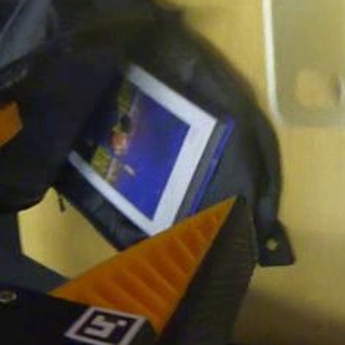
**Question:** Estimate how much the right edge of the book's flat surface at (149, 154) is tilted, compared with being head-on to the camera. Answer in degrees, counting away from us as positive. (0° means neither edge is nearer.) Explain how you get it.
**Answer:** Normal (right, down, forward): [-0.68, 0.19, -0.70]
Result: -47

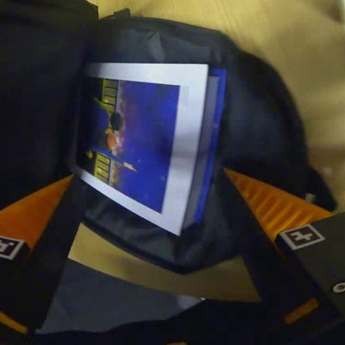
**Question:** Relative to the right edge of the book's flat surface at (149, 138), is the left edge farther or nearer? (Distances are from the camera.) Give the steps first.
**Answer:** Normal (right, down, forward): [-0.61, 0.28, -0.74]
Result: farther

